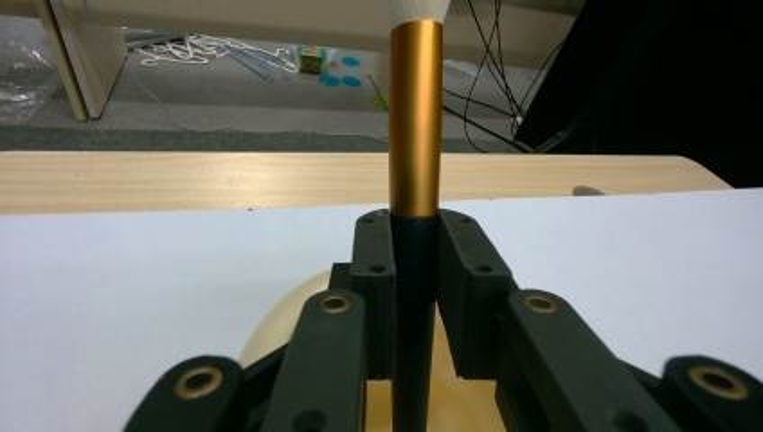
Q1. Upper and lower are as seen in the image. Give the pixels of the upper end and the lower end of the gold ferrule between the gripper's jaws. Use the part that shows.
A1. [420, 20] and [414, 216]

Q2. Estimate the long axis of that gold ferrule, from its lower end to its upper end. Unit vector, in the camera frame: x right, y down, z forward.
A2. x=0.02, y=-0.99, z=-0.13

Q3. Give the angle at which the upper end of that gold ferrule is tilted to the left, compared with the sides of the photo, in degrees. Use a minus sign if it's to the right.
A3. -2

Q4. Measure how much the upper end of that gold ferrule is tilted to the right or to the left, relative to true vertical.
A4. 17° left.

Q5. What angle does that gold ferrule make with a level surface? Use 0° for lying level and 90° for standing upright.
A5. 55°.

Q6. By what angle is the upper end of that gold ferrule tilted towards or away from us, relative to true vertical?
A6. 32° away.

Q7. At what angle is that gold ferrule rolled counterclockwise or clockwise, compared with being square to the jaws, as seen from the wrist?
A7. 1° CW.

